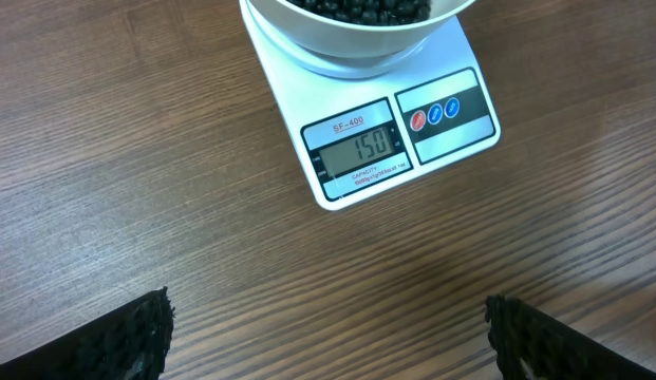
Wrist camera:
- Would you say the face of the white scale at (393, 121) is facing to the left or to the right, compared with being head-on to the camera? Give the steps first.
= Normal (right, down, forward): (0.14, -0.01, -0.99)
Result: right
